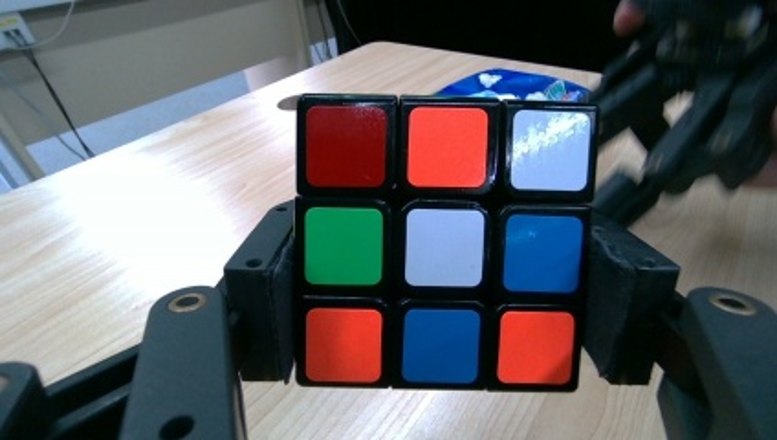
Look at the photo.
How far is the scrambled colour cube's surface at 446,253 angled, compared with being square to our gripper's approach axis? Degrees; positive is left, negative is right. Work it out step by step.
Normal (right, down, forward): x=-0.02, y=0.06, z=-1.00
Fingers: x=0.00, y=-0.30, z=0.95
Result: 2
